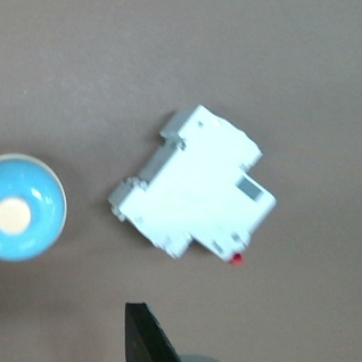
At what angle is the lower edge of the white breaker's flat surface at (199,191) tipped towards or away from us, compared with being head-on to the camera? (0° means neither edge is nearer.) Away from us by 10 deg.
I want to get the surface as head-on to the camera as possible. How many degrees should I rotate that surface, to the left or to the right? Turn it to the left by 21 deg.
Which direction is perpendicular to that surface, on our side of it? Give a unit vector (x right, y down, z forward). x=0.32, y=0.14, z=-0.94
